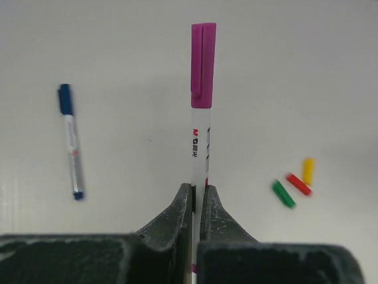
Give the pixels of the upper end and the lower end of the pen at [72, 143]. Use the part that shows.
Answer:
[63, 84] and [80, 199]
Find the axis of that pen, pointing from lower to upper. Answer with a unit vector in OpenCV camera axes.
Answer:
x=-0.24, y=-0.92, z=0.32
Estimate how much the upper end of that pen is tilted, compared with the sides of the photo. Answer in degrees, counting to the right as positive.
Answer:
-8
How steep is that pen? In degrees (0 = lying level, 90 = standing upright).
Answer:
1°
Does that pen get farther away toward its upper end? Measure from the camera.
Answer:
yes
